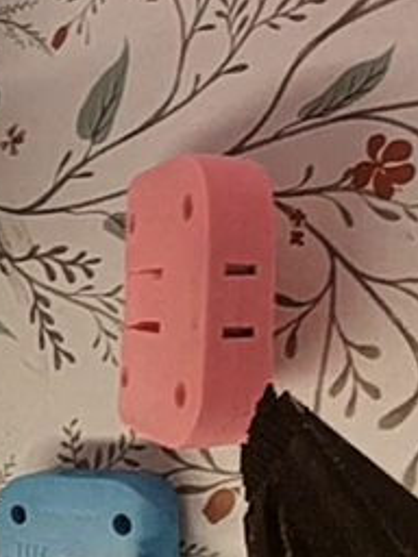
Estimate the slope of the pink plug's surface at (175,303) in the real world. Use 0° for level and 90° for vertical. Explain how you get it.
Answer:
Normal (right, down, forward): (-0.90, -0.03, -0.44)
Up: (-0.47, -0.04, -0.88)
Result: 36°.
